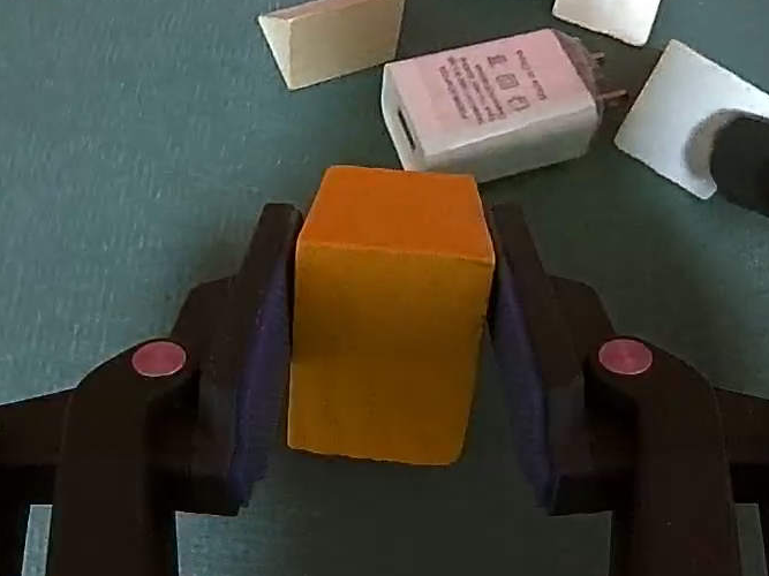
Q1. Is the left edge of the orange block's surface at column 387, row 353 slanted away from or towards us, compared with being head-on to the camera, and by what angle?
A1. 5 degrees away from us.

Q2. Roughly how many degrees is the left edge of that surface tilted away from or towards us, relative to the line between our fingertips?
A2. 4 degrees away from us.

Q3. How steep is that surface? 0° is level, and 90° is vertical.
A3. 51 degrees.

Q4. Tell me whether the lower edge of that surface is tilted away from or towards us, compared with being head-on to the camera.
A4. Away from us.

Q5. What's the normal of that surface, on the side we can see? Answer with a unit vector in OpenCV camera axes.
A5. [-0.08, 0.46, -0.88]

